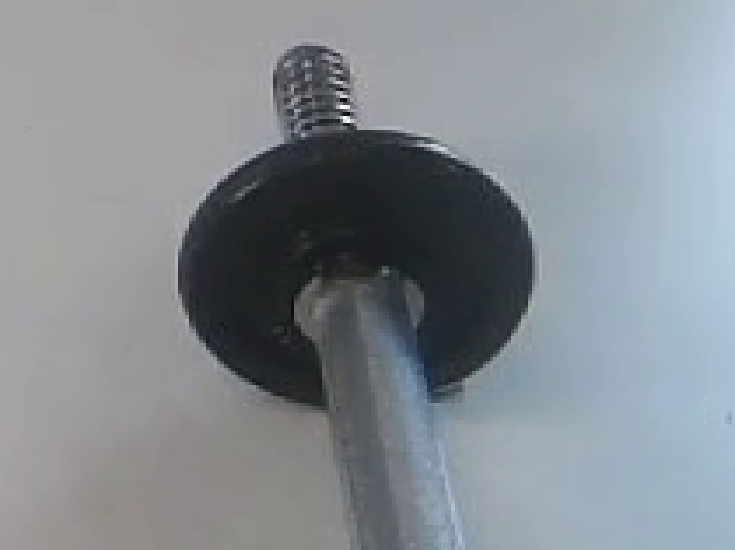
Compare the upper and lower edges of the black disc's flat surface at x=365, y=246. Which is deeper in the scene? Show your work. Normal (right, down, forward): [0.12, 0.55, -0.83]
Result: The lower edge.
